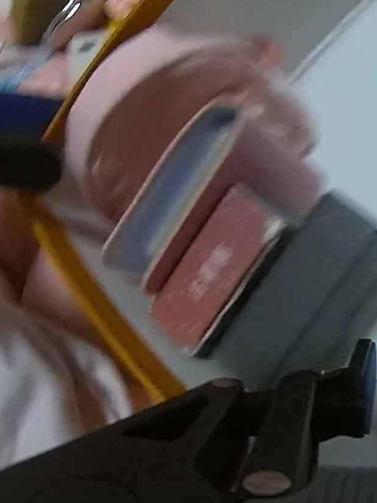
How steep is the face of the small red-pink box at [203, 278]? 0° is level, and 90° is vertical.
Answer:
4 deg
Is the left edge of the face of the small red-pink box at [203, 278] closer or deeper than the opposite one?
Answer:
Deeper
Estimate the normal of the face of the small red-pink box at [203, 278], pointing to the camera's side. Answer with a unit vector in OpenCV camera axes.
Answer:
x=-0.57, y=-0.14, z=-0.81
